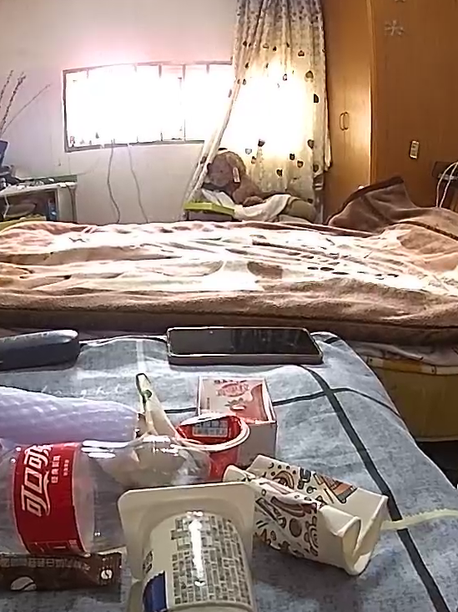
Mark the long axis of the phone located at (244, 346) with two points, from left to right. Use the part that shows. (166, 346) and (321, 347)
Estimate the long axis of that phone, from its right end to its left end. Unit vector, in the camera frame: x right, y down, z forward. [-0.99, 0.00, -0.13]
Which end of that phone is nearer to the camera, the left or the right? The left end.
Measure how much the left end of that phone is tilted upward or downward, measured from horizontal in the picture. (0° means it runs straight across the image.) 0 deg.
